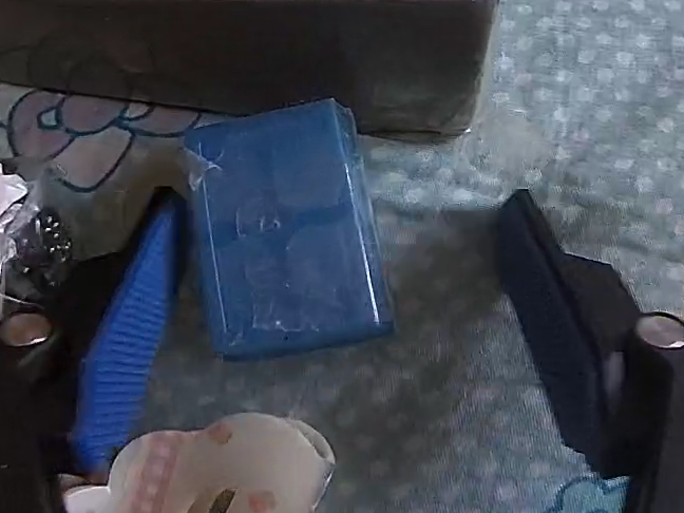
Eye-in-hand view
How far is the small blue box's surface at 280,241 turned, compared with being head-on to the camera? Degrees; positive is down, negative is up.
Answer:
-6
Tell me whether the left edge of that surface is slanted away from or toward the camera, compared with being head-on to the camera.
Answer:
Away.
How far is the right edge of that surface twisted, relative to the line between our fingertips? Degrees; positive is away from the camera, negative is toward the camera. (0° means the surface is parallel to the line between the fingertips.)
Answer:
-8
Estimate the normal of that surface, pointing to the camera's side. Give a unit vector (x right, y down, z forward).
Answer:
[-0.13, -0.08, -0.99]
